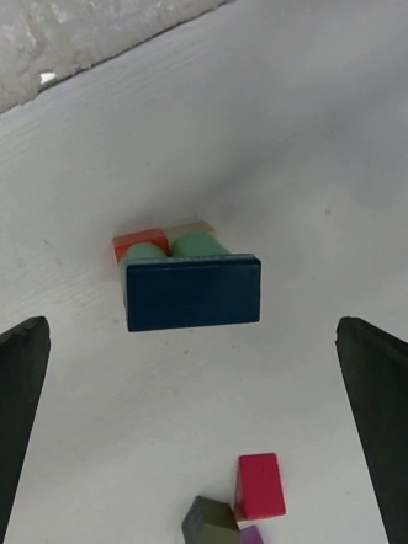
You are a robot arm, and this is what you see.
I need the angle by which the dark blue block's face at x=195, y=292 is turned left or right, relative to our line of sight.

13° right

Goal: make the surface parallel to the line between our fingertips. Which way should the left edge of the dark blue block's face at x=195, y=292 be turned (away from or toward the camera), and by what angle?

turn it 14° away from the camera

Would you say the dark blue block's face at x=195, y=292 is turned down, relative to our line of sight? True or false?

true

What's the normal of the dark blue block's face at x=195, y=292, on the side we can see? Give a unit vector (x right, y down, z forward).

(0.24, 0.26, -0.93)

